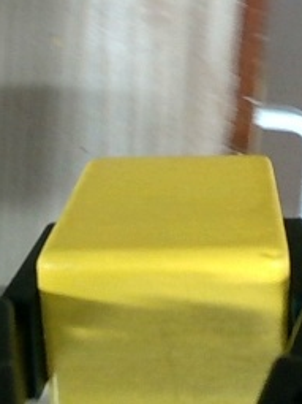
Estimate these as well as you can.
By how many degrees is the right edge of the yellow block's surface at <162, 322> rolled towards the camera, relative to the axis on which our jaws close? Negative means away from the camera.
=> 1
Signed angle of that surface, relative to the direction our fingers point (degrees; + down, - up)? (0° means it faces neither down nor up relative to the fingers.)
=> 8
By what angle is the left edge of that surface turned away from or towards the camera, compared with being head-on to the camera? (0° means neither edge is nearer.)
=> 6 degrees away
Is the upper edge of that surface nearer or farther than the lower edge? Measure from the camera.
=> nearer
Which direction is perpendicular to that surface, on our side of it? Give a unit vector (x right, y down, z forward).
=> [-0.10, 0.51, -0.86]
